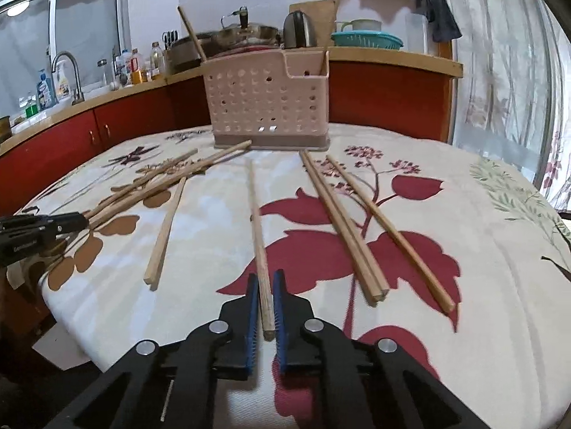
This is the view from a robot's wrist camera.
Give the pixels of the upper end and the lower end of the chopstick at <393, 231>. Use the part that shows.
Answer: <326, 156> and <450, 312>
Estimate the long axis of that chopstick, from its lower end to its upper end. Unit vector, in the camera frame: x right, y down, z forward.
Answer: (-0.16, -0.53, 0.84)
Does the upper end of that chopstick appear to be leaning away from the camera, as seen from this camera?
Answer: yes
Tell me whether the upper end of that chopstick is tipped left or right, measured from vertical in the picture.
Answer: left
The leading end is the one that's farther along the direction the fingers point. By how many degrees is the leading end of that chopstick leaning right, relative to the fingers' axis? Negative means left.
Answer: -5
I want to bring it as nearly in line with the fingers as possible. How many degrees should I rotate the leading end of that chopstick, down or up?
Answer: turn it down by 19°
